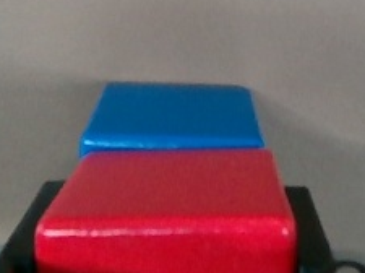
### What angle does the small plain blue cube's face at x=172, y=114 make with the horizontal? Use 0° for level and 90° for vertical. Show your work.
Normal (right, down, forward): x=0.02, y=-0.91, z=-0.42
Up: x=-0.01, y=0.36, z=-0.93
Result: 86 degrees.

